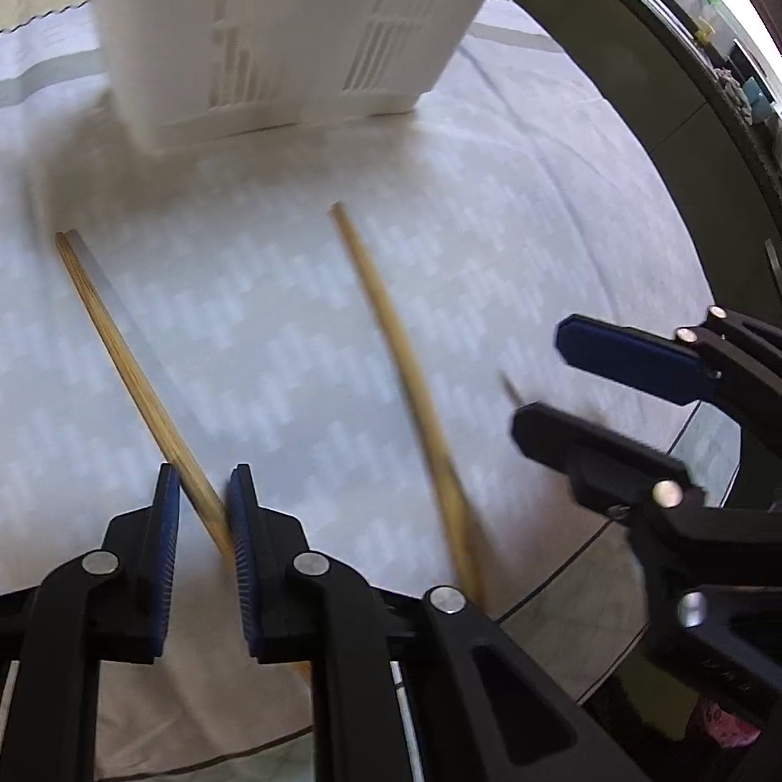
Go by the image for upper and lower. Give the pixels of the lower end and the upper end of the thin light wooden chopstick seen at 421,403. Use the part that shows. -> 477,610 and 333,204
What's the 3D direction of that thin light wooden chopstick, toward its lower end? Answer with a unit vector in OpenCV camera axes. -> (0.36, 0.93, 0.00)
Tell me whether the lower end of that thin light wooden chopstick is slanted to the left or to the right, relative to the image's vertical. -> Right.
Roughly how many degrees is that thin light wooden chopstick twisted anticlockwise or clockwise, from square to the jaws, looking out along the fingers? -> 21° anticlockwise.
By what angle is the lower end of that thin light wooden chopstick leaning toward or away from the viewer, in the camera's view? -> 4° away.
